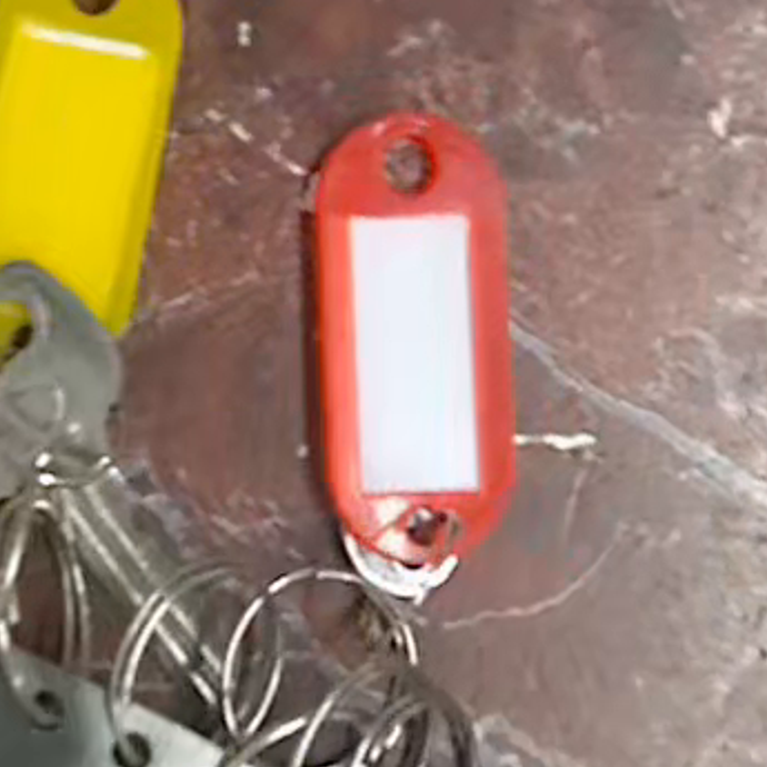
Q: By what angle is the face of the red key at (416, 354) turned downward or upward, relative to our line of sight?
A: Upward by 2°
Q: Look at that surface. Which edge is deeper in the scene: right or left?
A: The right edge
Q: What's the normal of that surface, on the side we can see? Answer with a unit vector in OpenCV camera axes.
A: [0.18, -0.01, -0.98]
